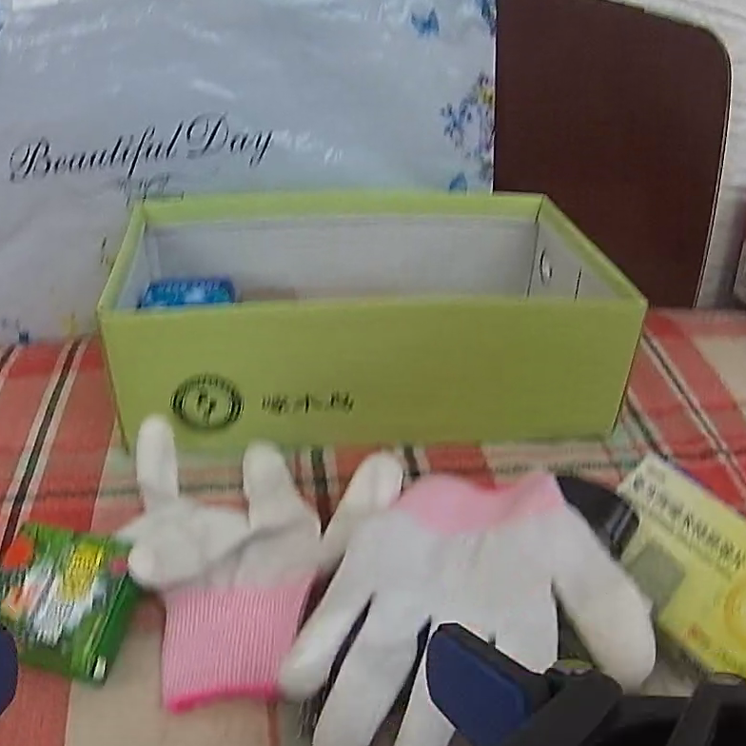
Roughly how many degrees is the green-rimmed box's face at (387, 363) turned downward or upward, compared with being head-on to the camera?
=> 35° downward
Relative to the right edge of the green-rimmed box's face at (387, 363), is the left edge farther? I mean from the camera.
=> Nope
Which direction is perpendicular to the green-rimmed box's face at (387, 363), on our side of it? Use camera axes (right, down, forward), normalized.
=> x=0.15, y=0.57, z=-0.81
